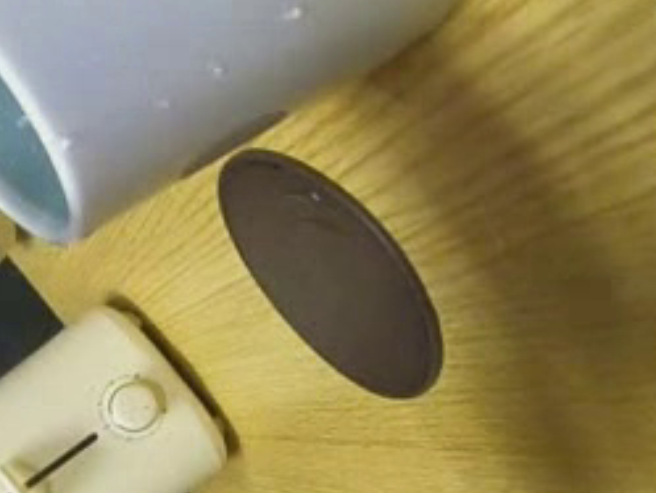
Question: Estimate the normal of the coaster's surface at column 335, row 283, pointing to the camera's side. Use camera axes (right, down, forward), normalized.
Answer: [-0.71, 0.53, -0.47]

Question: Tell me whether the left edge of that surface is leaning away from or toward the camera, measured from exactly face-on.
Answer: Away from the camera.

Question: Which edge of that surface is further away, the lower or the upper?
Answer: The lower edge.

